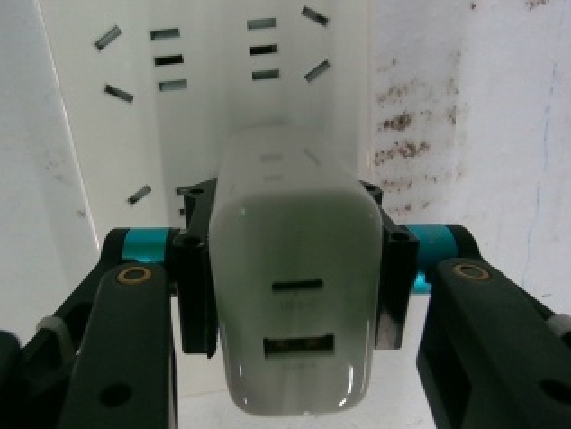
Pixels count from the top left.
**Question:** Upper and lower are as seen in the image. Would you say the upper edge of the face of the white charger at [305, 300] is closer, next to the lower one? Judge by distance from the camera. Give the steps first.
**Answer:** Normal (right, down, forward): (0.14, 0.31, -0.94)
Result: Yes

